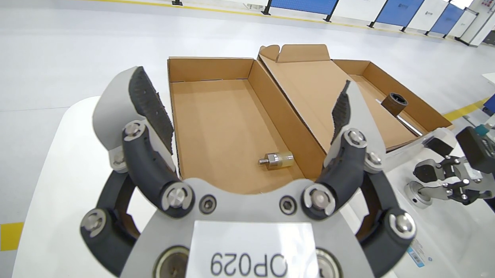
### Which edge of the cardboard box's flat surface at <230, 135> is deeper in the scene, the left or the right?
The right edge

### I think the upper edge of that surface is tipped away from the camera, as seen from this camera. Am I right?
Yes

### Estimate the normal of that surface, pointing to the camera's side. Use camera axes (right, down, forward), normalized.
x=0.26, y=-0.55, z=-0.79

